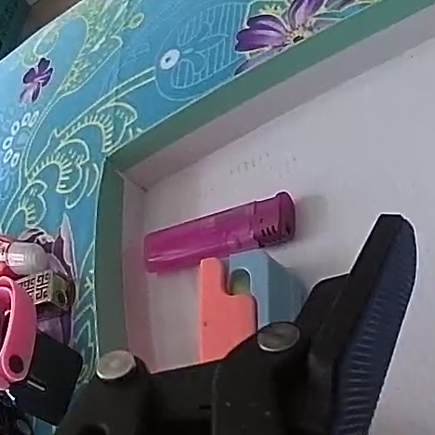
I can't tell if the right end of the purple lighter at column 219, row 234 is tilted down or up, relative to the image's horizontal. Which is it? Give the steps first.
Ends: right column 296, row 211; left column 142, row 256
Result: Up.

